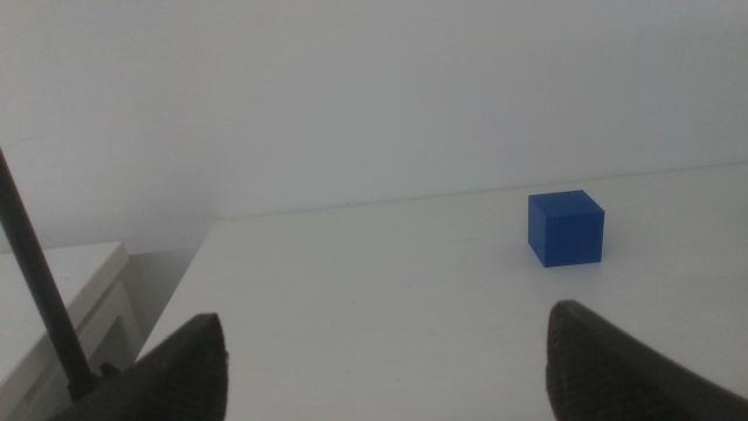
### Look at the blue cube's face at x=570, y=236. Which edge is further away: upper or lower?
Lower.

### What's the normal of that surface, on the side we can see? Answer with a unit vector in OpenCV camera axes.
(0.05, 0.46, -0.89)

